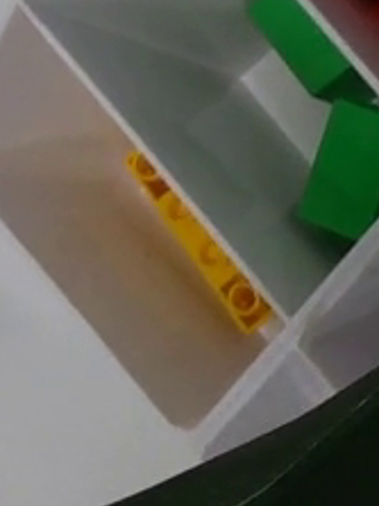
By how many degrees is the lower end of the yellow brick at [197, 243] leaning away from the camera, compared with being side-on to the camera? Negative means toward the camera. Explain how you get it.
Ends: lower [262, 329]; upper [128, 151]
Axis, upper to lower (right, down, forward): (0.52, 0.78, -0.35)
Result: -21
